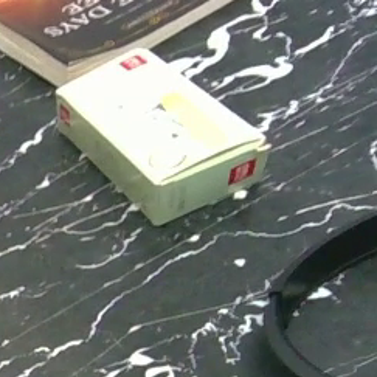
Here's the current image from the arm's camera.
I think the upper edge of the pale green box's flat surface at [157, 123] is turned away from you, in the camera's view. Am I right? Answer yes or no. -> yes
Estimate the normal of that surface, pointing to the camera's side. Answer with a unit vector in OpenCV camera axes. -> x=-0.03, y=-0.71, z=-0.70
